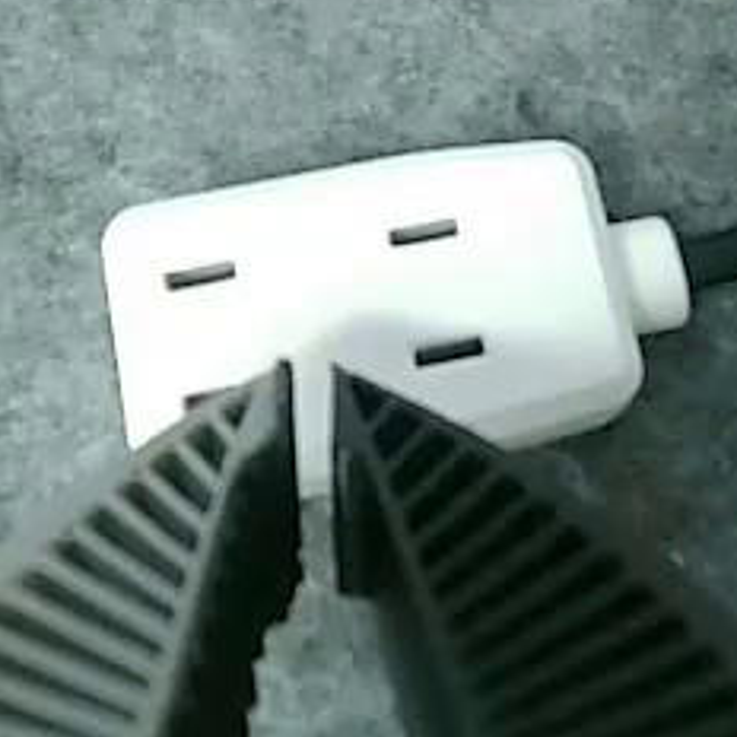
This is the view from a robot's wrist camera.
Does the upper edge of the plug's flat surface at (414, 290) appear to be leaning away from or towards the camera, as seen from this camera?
Away from the camera.

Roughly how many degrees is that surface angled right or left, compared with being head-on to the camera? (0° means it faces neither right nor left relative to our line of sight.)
1° left.

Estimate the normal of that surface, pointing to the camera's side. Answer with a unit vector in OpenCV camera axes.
x=-0.04, y=-0.11, z=-0.99

